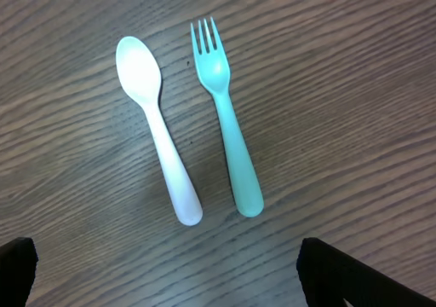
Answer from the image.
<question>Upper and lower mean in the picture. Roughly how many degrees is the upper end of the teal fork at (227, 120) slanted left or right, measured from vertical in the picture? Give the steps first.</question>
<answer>Ends: upper (199, 20); lower (254, 216)
Result: 16 degrees left</answer>
